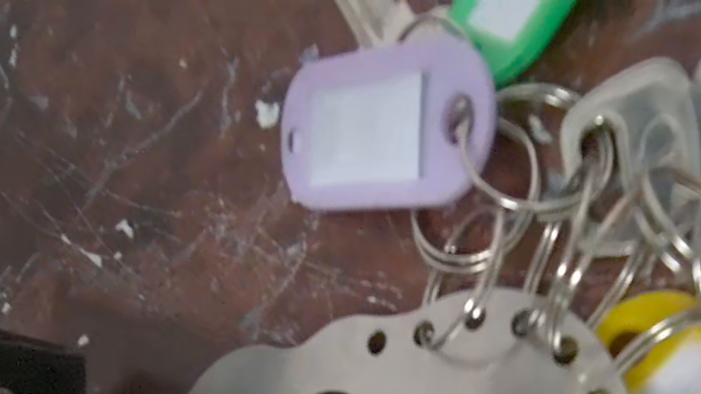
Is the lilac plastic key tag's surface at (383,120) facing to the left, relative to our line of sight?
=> Yes.
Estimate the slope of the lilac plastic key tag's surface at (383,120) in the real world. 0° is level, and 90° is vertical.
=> 2°.
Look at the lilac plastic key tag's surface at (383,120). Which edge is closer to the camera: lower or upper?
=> Lower.
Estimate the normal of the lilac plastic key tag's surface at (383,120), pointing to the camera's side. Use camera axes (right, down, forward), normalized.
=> x=-0.58, y=-0.39, z=-0.72
